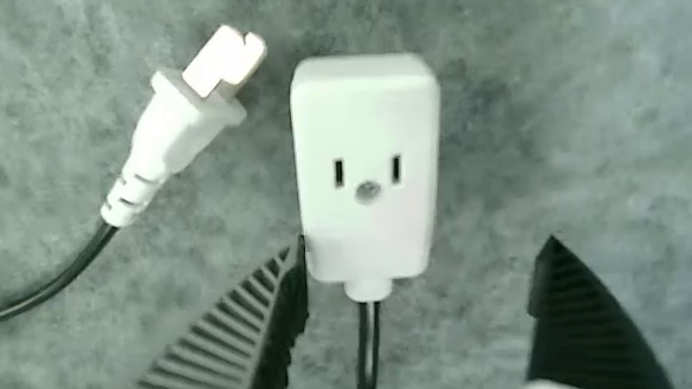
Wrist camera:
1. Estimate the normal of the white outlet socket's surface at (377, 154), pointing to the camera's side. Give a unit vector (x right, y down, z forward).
[0.00, 0.45, -0.89]
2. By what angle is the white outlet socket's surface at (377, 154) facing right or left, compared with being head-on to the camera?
right by 3°
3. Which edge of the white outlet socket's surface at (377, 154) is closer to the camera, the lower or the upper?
the upper edge
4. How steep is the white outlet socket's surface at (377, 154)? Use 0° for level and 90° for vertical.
11°
